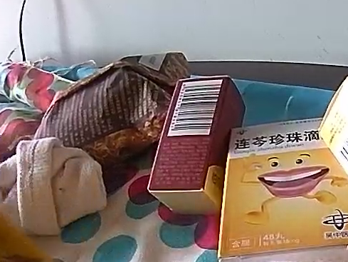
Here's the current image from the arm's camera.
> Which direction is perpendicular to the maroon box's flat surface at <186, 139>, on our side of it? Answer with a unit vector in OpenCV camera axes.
[-0.40, -0.52, -0.76]
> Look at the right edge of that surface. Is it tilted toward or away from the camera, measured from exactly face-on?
Toward
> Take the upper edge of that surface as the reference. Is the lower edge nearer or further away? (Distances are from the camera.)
Nearer
